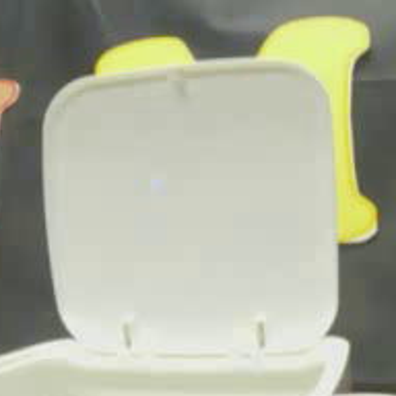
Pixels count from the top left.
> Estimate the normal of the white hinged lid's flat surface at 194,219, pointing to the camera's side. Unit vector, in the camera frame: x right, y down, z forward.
(-0.29, 0.01, -0.96)
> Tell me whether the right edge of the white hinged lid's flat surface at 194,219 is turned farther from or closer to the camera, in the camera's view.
closer to the camera
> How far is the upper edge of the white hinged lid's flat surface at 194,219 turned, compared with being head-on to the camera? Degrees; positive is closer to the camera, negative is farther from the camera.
3
